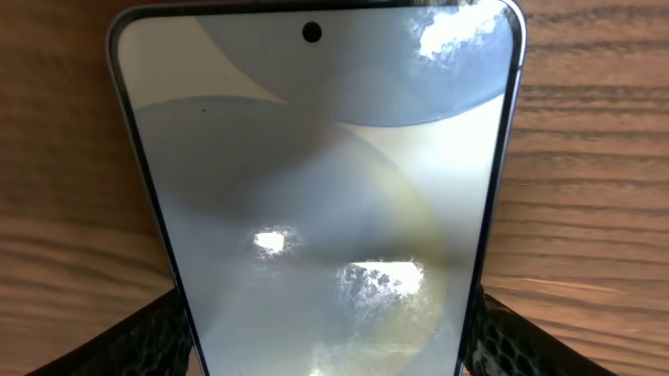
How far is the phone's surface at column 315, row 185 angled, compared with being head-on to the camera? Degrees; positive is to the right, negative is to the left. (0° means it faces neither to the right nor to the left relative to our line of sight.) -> -4
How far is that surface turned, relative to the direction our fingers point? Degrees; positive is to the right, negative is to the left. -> 0
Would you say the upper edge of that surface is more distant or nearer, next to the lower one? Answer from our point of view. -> Nearer
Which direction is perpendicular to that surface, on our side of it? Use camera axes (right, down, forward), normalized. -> (-0.01, 0.43, -0.90)
